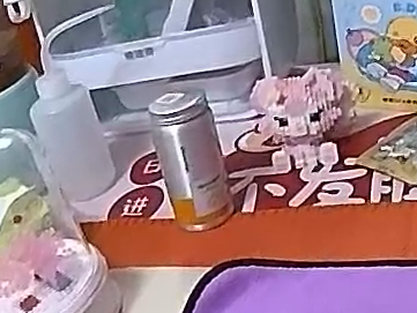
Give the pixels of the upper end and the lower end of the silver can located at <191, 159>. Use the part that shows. <175, 90> and <208, 229>
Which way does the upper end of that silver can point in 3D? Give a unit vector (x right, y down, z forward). (-0.22, -0.89, -0.39)
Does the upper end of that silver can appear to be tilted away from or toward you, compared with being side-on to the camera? toward me
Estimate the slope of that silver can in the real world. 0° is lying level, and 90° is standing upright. 83°
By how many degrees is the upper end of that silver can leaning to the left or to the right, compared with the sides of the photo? 14° to the left
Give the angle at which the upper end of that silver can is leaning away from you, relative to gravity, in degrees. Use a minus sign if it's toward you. 6
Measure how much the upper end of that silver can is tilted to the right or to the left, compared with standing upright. 3° to the right
